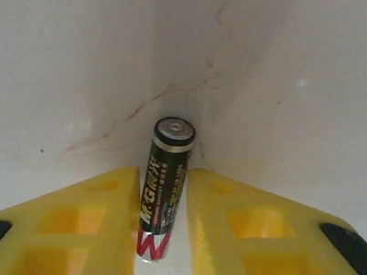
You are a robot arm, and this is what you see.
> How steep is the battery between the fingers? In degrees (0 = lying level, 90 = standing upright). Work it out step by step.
Ends: upper column 176, row 117; lower column 148, row 261
Axis, lower to upper (right, down, forward): [0.18, -0.79, -0.59]
Up: [-0.05, 0.59, -0.80]
Result: 0 degrees
